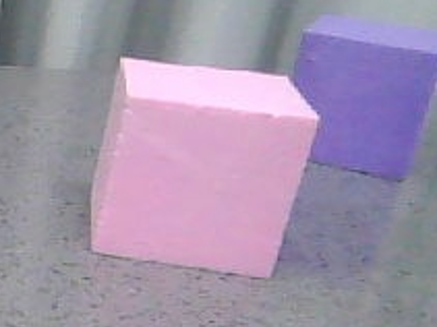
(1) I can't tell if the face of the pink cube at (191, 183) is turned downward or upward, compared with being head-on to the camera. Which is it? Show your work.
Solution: Normal (right, down, forward): [0.10, 0.31, -0.95]
Result: down
